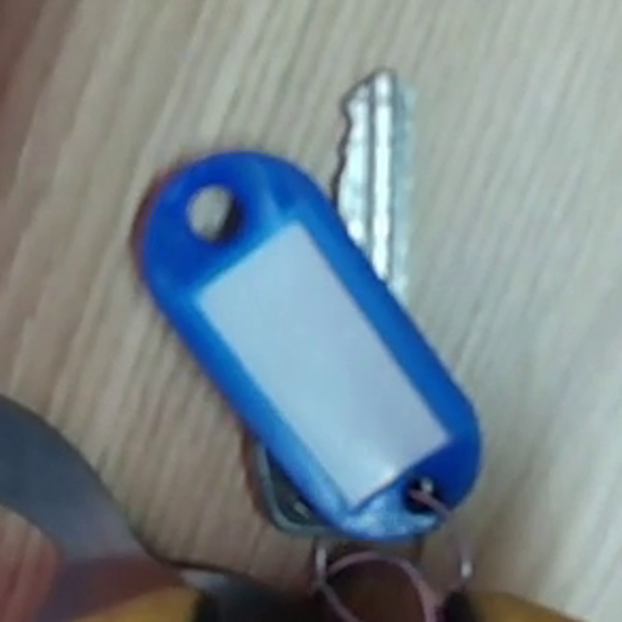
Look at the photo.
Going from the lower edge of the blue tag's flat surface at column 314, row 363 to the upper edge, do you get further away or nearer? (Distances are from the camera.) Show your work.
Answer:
Normal (right, down, forward): (0.02, 0.15, -0.99)
Result: Nearer
